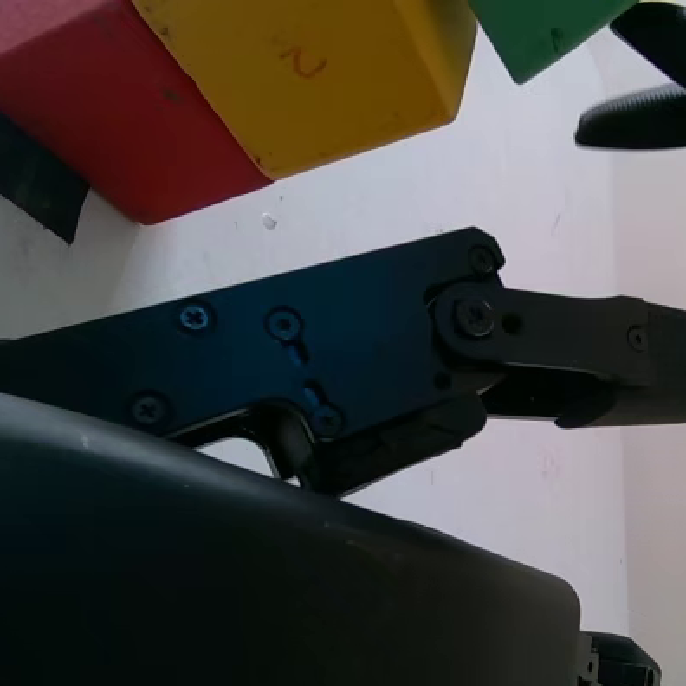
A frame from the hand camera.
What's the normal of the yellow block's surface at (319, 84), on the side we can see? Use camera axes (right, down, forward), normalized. x=-0.20, y=0.77, z=-0.61
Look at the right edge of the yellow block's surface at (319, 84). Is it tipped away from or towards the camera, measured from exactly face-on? towards the camera
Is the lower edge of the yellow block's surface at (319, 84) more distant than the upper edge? yes
